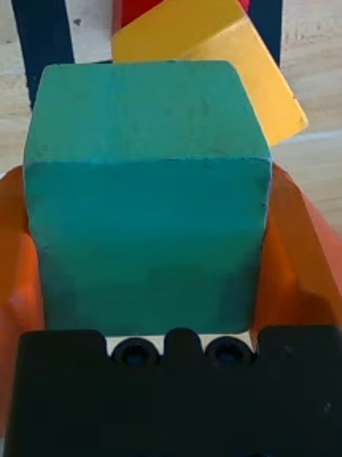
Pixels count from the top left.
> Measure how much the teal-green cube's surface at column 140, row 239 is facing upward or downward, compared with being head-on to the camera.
down by 39°
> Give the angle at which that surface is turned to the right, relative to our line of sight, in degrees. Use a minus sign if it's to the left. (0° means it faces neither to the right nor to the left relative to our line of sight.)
3
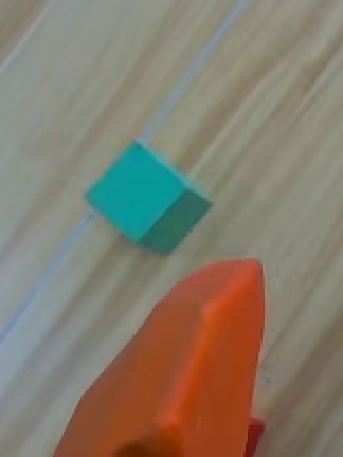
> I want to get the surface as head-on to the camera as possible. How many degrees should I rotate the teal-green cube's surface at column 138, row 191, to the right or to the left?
turn it right by 26°
